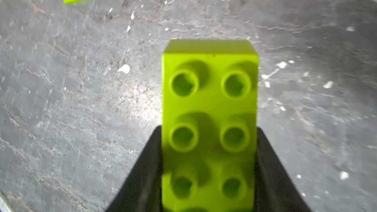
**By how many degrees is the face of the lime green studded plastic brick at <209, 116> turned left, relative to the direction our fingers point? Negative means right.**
0

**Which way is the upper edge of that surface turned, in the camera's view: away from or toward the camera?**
toward the camera

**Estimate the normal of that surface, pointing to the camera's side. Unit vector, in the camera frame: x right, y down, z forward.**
(-0.08, 0.40, -0.91)

